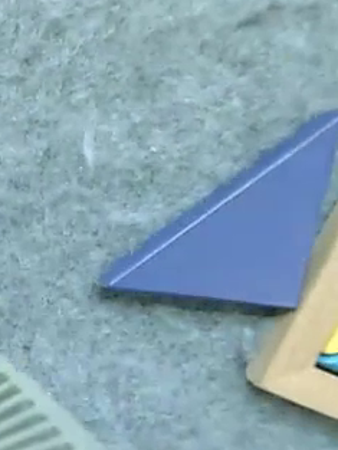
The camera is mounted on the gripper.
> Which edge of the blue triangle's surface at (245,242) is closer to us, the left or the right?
left
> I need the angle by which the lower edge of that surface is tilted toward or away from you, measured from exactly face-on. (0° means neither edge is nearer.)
8 deg away
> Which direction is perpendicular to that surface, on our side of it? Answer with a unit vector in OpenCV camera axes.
x=0.29, y=0.11, z=-0.95
